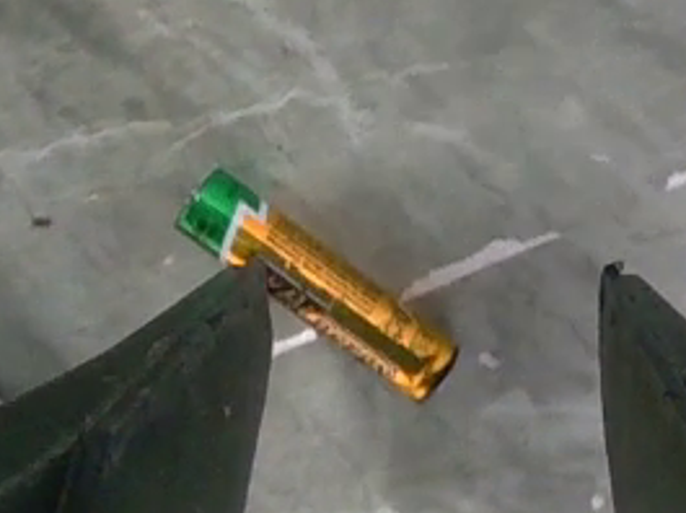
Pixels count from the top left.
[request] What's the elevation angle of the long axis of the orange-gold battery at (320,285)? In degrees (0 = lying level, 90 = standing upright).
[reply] 1°
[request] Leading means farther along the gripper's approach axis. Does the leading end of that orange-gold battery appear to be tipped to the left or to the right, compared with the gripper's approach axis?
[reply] left
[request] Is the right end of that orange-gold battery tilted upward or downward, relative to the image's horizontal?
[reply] down
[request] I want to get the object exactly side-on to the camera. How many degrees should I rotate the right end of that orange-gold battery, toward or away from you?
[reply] turn it 5° toward me
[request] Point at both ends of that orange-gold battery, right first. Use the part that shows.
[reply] (443,379) and (195,190)
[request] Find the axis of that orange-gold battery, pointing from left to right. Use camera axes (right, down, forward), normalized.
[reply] [0.79, 0.61, 0.09]
